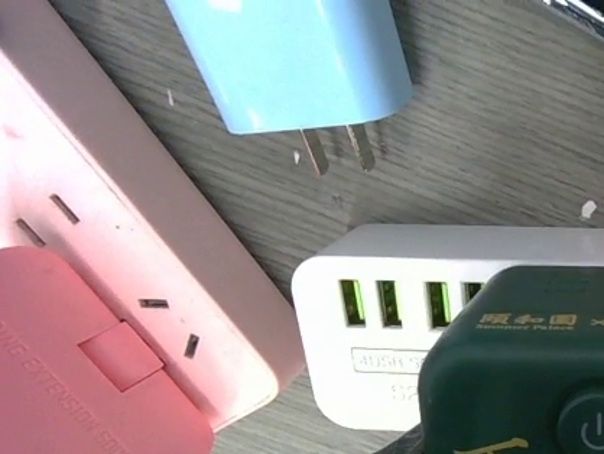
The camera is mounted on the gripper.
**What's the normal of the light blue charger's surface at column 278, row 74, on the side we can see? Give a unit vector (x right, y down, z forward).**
(-0.42, 0.46, -0.78)

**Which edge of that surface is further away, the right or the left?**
left

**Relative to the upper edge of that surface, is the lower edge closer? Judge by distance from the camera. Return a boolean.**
false

